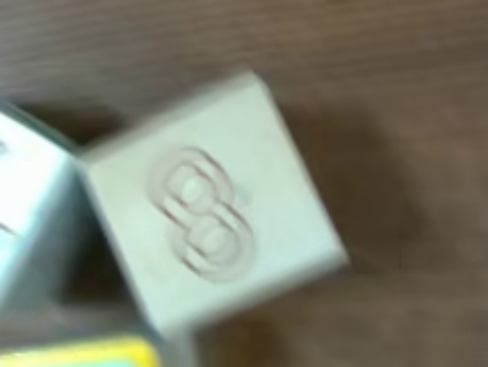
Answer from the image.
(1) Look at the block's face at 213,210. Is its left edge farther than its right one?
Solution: Yep
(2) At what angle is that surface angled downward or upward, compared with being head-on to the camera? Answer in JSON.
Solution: {"direction": "up", "degrees": 1}
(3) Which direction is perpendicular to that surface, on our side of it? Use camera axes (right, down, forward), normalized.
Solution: x=-0.10, y=-0.05, z=-0.99
